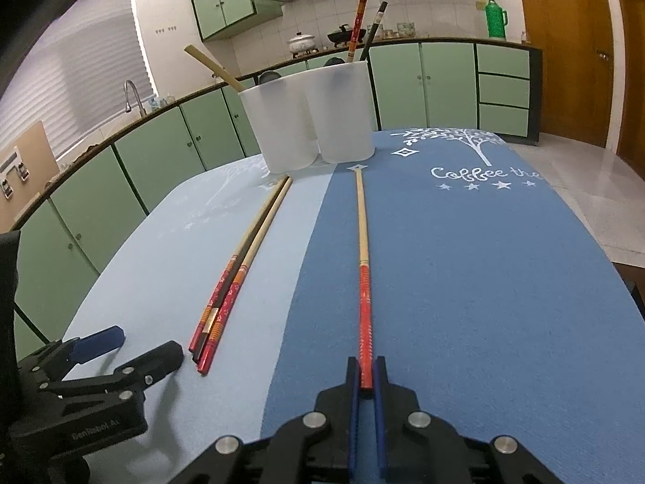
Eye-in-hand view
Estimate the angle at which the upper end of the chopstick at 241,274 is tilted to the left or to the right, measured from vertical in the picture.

right by 25°

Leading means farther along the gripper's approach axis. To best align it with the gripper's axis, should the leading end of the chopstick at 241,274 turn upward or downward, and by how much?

turn it down by 35°

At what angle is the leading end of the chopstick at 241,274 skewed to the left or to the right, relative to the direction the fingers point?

right by 3°

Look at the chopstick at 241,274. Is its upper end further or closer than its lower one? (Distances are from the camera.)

further

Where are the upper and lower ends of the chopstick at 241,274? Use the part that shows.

292,178 and 201,374

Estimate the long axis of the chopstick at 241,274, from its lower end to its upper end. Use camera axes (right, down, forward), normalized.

x=0.16, y=-0.62, z=0.77

